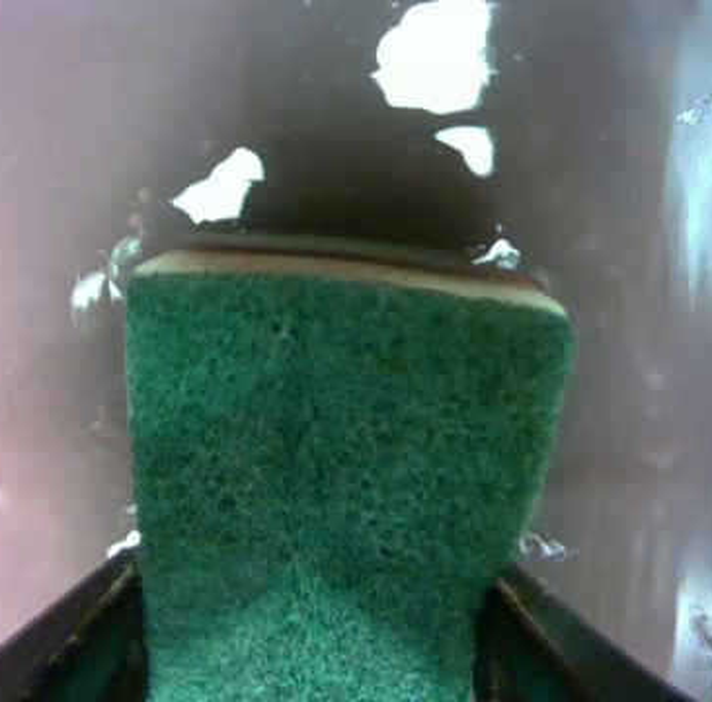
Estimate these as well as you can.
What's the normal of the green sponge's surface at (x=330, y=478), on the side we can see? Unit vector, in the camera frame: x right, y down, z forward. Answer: (0.01, 0.26, -0.96)
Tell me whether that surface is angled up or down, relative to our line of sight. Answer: Down.
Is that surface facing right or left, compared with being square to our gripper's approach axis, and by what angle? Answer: Left by 3 degrees.
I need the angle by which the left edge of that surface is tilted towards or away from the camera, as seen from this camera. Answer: Away from the camera by 2 degrees.
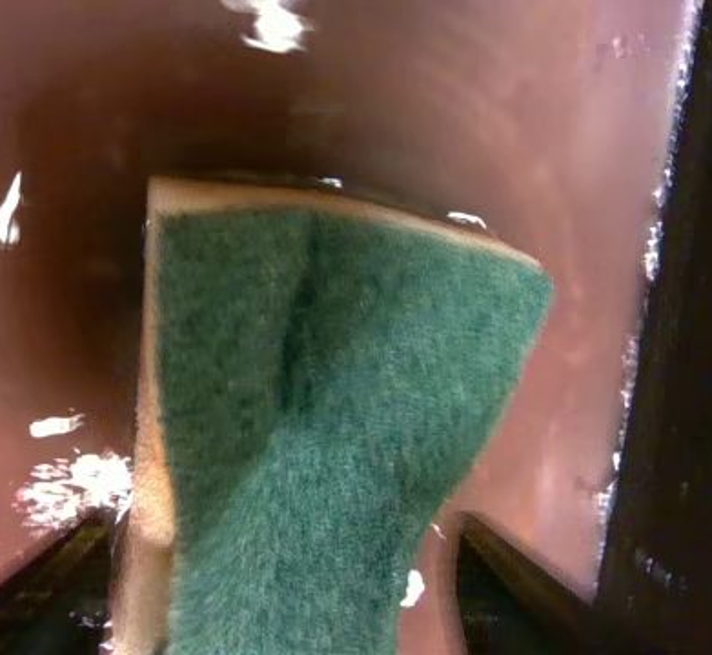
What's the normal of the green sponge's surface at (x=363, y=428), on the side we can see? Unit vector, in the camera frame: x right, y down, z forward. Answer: (0.25, 0.23, -0.94)
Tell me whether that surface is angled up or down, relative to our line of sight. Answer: Down.
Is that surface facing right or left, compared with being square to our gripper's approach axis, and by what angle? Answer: Right by 8 degrees.
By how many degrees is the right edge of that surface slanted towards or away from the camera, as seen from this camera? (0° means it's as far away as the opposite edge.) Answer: Away from the camera by 16 degrees.
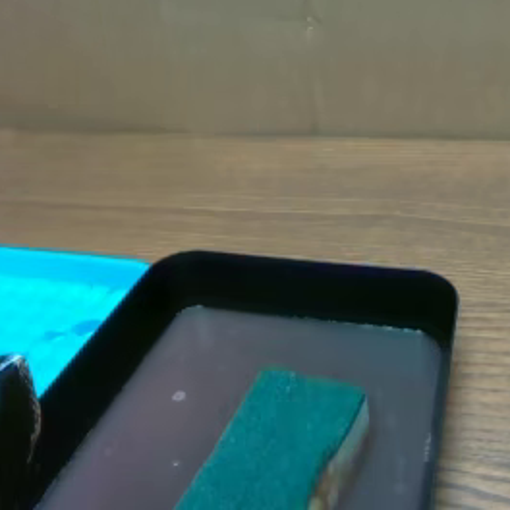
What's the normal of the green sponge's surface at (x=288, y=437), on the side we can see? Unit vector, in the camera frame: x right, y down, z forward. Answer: (-0.10, -0.83, -0.55)
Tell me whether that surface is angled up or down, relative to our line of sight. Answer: Up.
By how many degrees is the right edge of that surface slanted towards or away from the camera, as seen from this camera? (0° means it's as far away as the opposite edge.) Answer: Towards the camera by 6 degrees.
